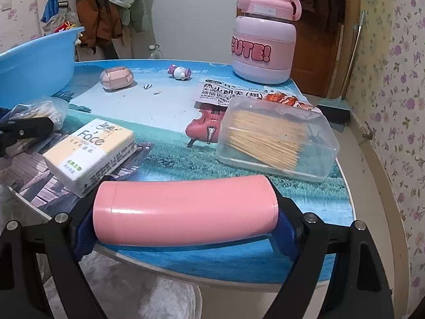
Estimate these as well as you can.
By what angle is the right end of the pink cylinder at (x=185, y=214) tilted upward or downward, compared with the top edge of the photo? Upward by 4 degrees.
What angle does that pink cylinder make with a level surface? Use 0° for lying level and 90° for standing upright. 1 degree.
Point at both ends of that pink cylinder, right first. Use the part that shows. (x=277, y=201) and (x=92, y=213)
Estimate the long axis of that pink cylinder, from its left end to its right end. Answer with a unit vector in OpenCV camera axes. [0.97, -0.06, 0.22]
